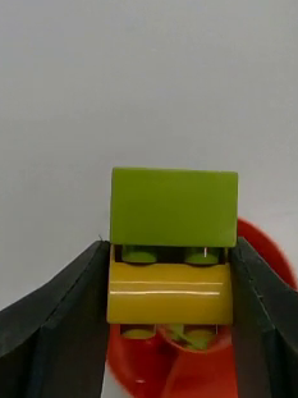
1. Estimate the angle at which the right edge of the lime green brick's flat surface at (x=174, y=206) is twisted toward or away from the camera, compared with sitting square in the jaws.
away from the camera by 2 degrees
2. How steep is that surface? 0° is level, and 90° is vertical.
12 degrees
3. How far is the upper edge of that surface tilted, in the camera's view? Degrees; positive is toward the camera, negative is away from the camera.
-7
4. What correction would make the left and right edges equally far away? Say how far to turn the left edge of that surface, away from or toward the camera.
0 degrees
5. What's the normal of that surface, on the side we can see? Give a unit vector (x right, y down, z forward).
x=-0.05, y=-0.14, z=-0.99
